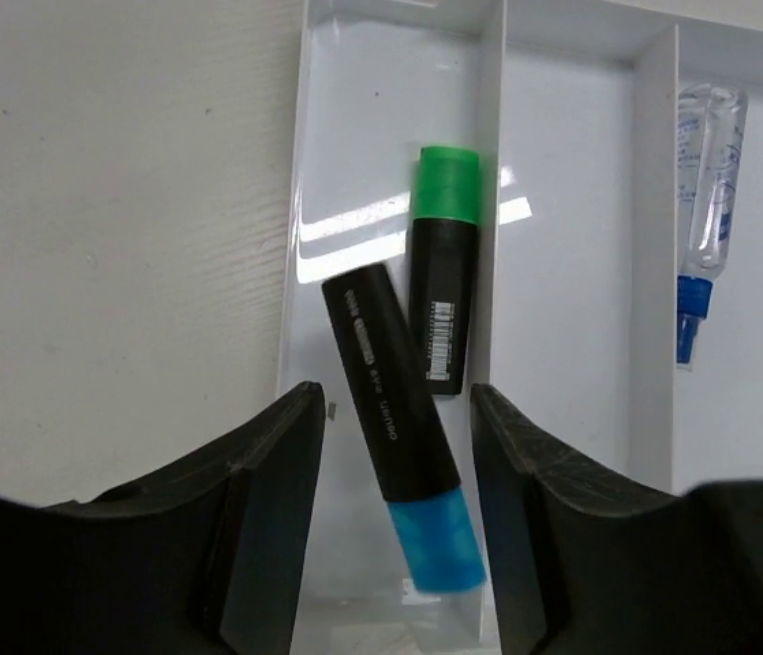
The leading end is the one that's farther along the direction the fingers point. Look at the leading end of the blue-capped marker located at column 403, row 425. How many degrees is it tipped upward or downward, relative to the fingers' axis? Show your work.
Ends: upper column 356, row 269; lower column 454, row 595
Axis, lower to upper (right, down, forward): x=-0.29, y=-0.96, z=-0.02
Fingers: x=0.04, y=-0.77, z=0.64
Result: upward by 42°
